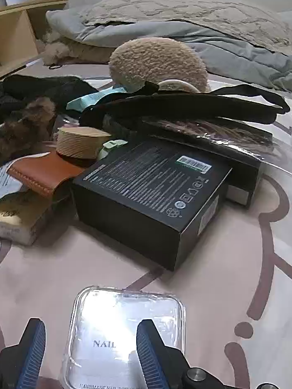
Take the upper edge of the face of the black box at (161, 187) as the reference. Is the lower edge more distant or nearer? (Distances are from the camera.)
Nearer
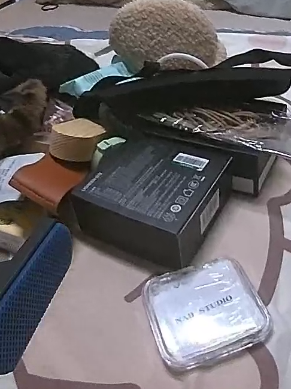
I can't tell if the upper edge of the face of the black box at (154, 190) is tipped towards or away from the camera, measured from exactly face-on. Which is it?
Away
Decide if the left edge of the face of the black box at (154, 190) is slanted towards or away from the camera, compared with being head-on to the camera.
Away
